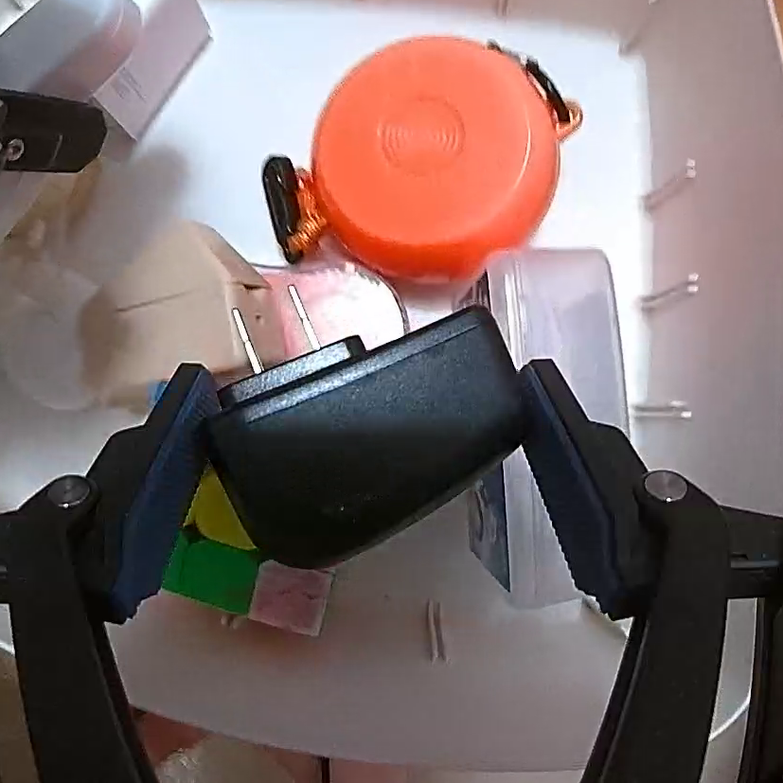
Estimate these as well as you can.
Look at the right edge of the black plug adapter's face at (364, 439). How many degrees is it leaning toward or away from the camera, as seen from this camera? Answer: 6° away from the camera
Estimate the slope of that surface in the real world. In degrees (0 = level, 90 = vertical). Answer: 8°
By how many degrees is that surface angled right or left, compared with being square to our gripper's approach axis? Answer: 7° right
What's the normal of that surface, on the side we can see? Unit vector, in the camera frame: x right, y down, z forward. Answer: (0.14, -0.03, -0.99)
